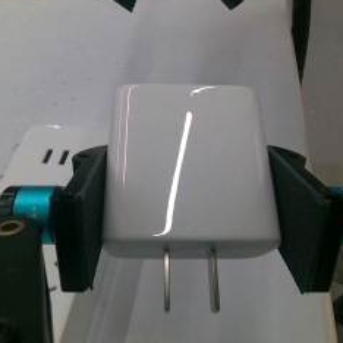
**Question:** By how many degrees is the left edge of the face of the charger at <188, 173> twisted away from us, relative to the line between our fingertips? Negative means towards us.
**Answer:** 0

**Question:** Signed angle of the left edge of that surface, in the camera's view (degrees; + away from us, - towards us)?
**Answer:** -5

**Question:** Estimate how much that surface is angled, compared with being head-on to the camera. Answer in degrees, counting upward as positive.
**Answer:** 25

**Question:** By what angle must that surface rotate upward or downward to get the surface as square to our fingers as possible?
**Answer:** Turn it down by 44°

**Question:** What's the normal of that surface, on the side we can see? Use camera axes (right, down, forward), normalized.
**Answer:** [0.04, -0.43, -0.90]

